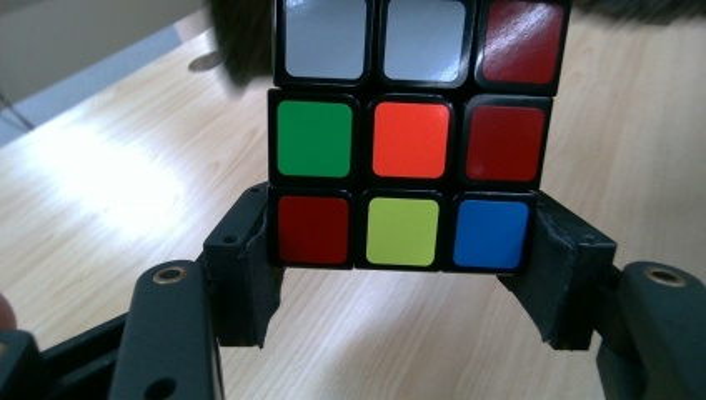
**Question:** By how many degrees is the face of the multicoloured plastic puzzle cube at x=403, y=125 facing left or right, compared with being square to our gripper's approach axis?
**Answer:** left by 2°

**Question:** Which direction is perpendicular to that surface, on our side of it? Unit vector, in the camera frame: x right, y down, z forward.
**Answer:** x=-0.03, y=0.24, z=-0.97

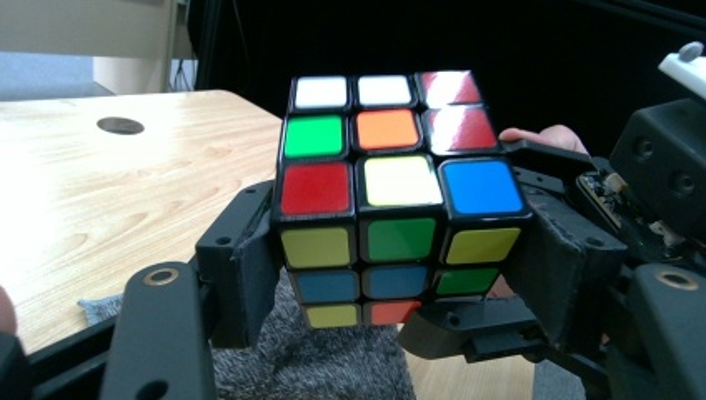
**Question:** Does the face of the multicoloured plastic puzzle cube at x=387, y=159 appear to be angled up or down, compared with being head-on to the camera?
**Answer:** up

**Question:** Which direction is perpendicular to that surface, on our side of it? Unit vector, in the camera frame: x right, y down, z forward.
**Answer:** x=-0.04, y=-0.62, z=-0.78

